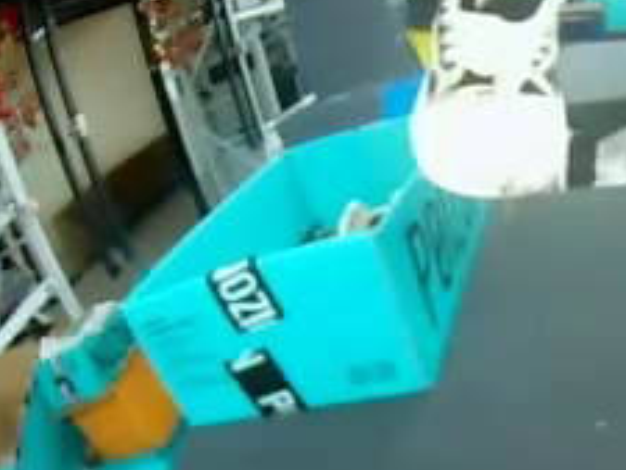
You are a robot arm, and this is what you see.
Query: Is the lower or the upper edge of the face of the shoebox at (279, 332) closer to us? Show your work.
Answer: Normal (right, down, forward): (-0.34, 0.43, -0.83)
Result: upper
